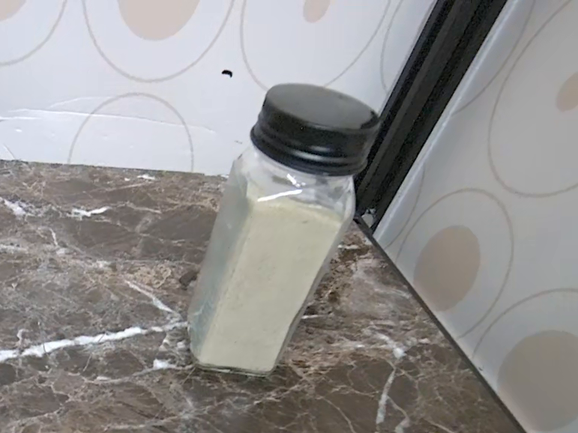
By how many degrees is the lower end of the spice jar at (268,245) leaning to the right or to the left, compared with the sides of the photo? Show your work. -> Ends: lower (226,374); upper (318,86)
Result: 18 deg left
